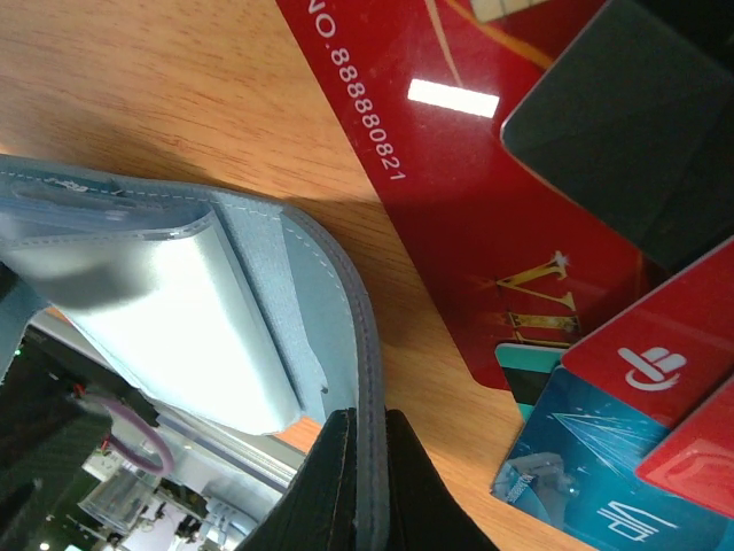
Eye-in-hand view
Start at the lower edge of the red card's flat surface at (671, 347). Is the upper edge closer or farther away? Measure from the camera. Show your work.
Normal (right, down, forward): (-0.46, 0.68, -0.57)
Result: closer
